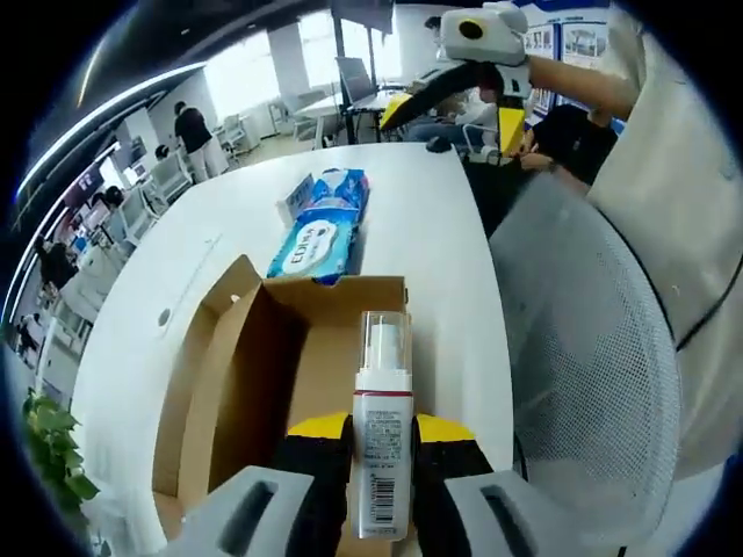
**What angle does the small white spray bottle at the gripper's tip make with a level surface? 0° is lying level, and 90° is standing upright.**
5 degrees.

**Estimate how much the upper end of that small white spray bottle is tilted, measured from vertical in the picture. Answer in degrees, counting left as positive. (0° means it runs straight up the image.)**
-1

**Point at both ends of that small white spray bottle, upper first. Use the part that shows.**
<384, 312> and <382, 540>

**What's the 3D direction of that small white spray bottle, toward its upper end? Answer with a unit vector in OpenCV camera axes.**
[0.04, -0.82, 0.57]

